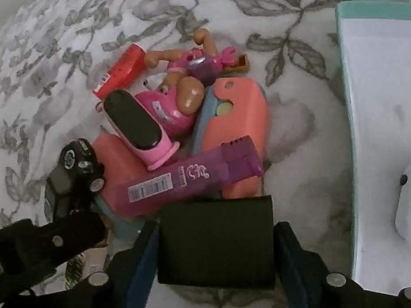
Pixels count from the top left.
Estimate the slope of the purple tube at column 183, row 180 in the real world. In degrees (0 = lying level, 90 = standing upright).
1°
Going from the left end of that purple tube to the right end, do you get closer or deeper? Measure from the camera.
Closer
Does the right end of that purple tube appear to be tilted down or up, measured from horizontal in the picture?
Up
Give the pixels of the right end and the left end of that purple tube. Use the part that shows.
column 258, row 153 and column 109, row 207
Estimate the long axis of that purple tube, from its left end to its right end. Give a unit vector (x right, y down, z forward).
[0.90, -0.34, -0.26]
